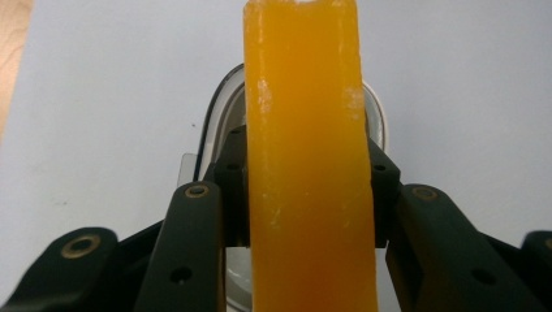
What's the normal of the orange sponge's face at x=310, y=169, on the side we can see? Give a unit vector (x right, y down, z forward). x=0.03, y=-0.09, z=-1.00
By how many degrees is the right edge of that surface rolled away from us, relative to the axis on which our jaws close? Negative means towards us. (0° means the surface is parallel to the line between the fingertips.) 2
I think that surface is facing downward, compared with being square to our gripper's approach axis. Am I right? No.
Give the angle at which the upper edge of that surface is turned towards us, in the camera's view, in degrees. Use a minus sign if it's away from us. -2
